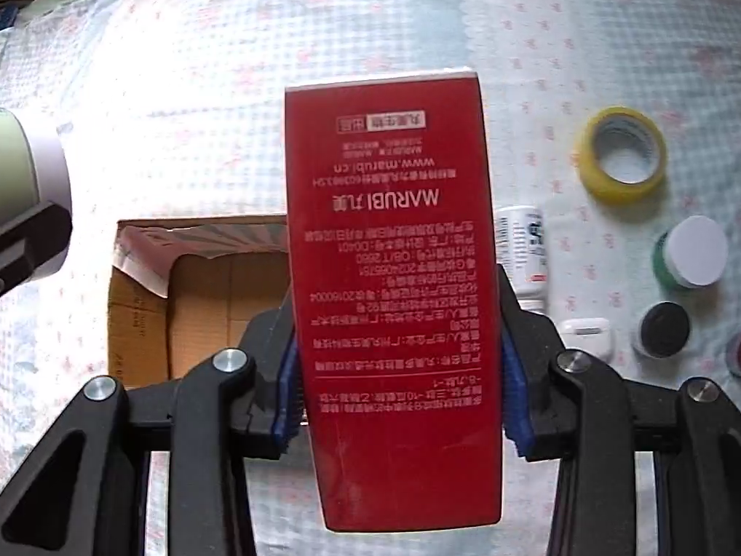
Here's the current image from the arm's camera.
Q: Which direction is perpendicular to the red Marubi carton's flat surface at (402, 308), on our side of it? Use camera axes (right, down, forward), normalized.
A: [-0.10, 0.12, -0.99]
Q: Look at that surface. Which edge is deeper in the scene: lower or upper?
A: lower
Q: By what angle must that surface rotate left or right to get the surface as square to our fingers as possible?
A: turn it right by 2°
